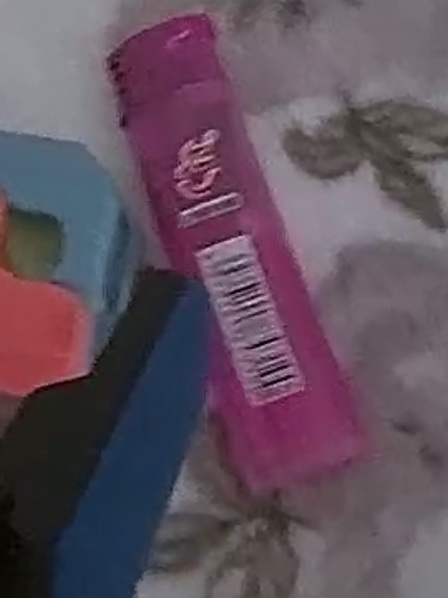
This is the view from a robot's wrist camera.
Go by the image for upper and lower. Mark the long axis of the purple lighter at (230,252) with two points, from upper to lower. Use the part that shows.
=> (154,23) and (316,476)
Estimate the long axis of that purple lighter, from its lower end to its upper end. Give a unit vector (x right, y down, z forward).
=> x=-0.31, y=-0.91, z=0.29
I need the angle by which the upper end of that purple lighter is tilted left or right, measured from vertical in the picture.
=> 20 deg left
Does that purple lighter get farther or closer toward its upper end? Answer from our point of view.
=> farther
